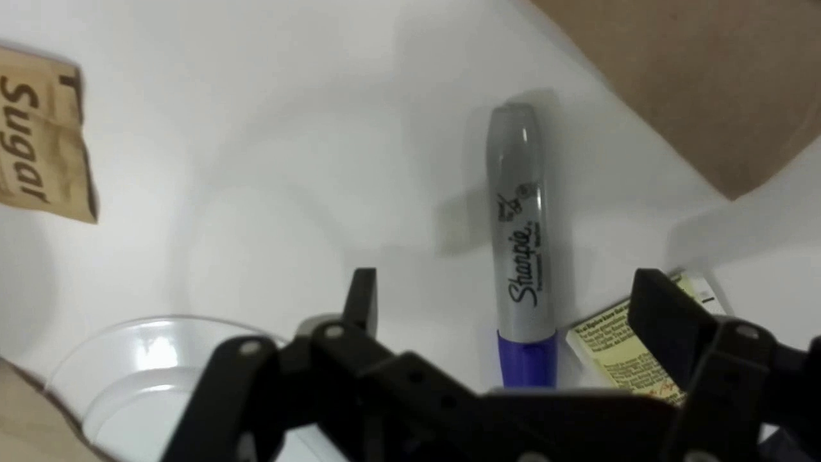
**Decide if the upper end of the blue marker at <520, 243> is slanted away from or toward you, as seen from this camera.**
Toward.

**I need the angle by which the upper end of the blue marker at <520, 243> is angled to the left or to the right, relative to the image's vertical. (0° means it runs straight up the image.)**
3 degrees left.

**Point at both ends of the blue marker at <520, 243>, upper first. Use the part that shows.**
<512, 103> and <528, 386>

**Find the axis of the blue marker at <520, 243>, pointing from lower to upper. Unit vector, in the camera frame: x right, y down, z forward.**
[-0.13, -0.94, -0.30]

